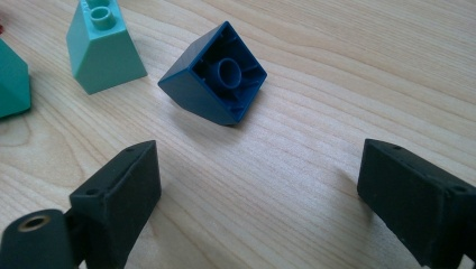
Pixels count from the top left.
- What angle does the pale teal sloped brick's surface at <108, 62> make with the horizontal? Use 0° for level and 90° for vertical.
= 86 degrees.
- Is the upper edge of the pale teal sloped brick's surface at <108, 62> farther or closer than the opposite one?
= Closer.
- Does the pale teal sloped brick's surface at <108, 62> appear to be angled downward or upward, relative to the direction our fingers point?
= Down.
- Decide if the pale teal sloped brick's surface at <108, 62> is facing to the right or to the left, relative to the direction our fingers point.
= Right.
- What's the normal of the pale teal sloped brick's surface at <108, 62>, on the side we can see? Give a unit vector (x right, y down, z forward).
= x=0.42, y=0.76, z=-0.50
